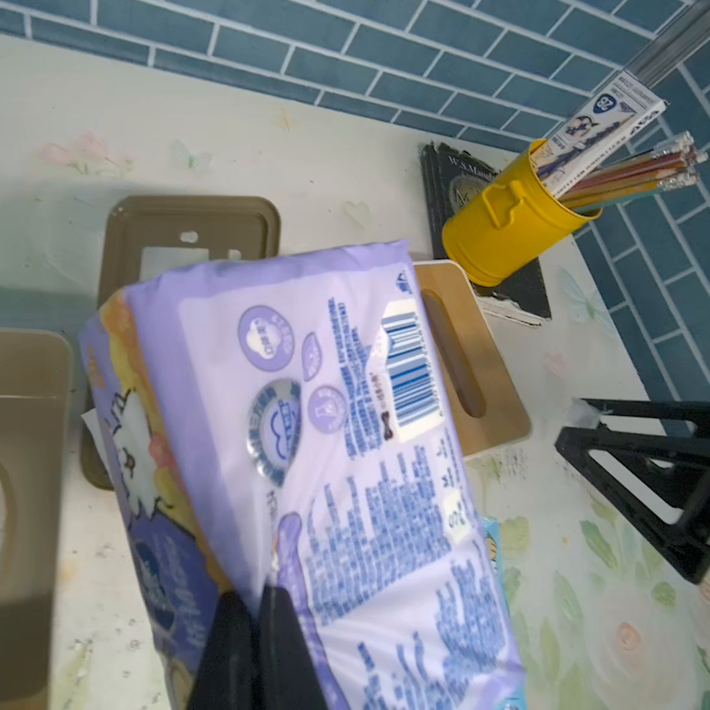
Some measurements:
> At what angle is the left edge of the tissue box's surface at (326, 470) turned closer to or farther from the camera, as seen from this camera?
closer to the camera by 46 degrees
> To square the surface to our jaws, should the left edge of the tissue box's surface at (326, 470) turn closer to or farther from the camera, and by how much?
turn it farther from the camera by 37 degrees
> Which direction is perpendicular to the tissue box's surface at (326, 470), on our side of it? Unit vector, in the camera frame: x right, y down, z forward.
x=0.75, y=-0.25, z=-0.61
